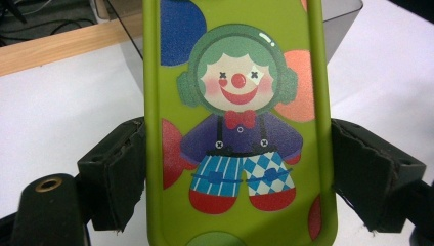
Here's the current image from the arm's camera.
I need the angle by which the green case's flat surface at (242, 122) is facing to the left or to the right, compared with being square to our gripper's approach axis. Right by 3 degrees
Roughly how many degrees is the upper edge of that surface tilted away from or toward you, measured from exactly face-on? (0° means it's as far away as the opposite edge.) Away by 4 degrees
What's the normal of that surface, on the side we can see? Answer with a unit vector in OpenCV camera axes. x=0.04, y=-0.07, z=-1.00
